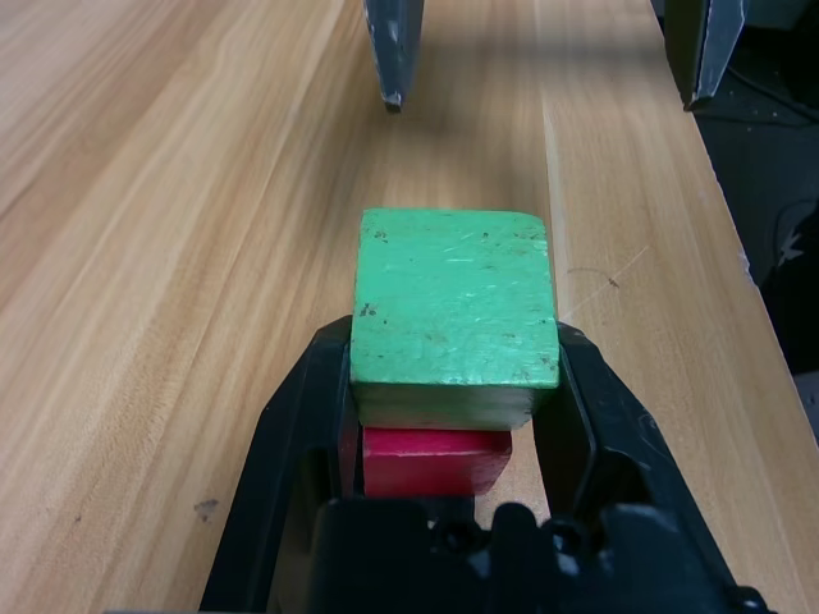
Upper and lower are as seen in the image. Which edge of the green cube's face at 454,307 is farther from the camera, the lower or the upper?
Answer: Upper
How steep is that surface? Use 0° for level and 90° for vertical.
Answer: 10 degrees
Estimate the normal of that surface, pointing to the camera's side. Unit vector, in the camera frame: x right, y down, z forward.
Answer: [0.03, -0.46, -0.89]
